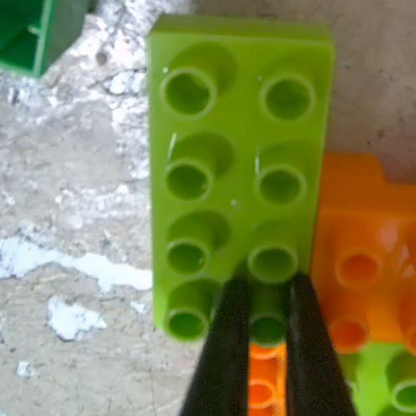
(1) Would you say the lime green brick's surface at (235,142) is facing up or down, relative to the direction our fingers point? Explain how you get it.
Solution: Normal (right, down, forward): (-0.13, 0.59, -0.80)
Fingers: (0.09, -0.71, 0.70)
Result: Up
